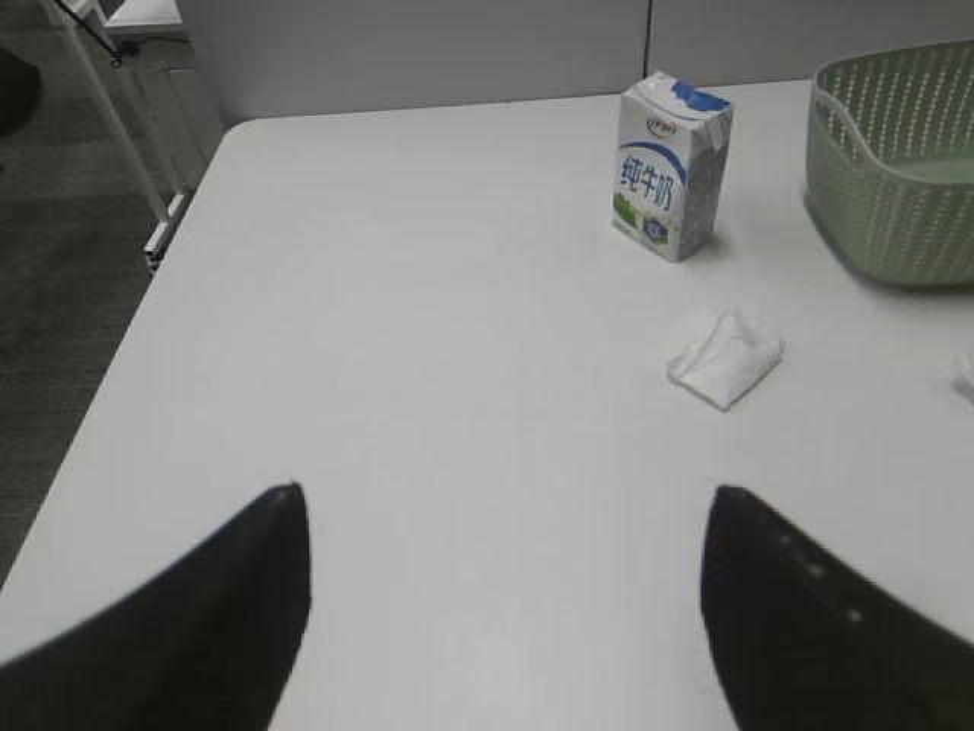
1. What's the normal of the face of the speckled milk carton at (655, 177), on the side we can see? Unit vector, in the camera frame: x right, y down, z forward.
[-0.78, 0.56, -0.30]
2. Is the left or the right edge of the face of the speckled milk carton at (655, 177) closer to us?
The right edge
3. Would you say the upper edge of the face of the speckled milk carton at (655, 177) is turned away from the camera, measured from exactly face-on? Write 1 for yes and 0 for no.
0
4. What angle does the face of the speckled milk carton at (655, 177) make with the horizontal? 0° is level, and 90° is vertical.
84°
